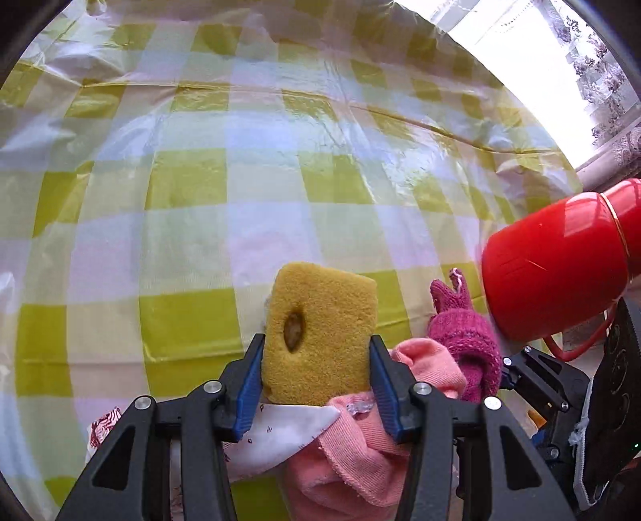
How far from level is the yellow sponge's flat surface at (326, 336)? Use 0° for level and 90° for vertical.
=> 12°
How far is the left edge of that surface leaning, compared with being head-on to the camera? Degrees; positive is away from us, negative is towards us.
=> -12
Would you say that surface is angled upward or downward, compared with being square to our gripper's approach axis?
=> upward
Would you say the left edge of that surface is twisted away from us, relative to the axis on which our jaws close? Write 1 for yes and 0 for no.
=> 0
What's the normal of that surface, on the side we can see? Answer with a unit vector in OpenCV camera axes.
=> x=0.18, y=-0.28, z=-0.94
